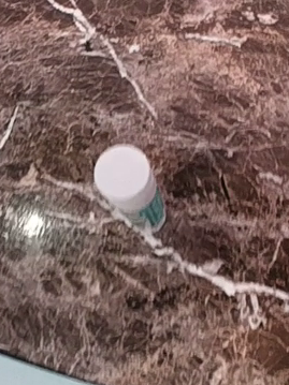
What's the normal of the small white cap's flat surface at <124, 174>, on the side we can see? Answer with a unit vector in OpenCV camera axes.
(-0.19, -0.23, -0.96)
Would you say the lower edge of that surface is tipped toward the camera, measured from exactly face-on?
yes
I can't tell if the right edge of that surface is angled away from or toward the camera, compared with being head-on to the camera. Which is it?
toward the camera
